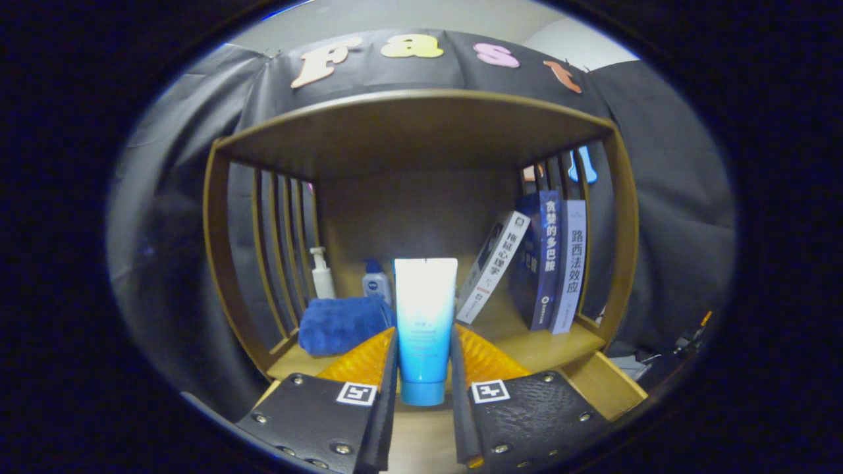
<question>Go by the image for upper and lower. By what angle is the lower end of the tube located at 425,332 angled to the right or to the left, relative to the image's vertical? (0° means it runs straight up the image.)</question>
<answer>1 degree left</answer>
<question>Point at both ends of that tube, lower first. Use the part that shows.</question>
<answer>423,406 and 427,257</answer>
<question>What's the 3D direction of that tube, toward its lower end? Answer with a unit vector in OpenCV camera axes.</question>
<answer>(-0.02, 0.98, -0.21)</answer>
